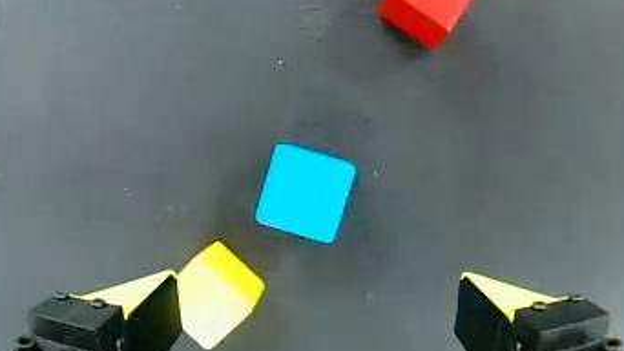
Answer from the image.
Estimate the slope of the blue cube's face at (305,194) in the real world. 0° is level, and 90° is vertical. 4 deg
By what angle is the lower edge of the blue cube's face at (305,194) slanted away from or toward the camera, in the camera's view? 3 deg away from the camera
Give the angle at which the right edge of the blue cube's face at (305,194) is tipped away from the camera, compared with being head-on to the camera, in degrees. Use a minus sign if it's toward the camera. -3
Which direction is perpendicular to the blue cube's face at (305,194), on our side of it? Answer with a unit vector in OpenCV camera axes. x=-0.03, y=0.01, z=-1.00
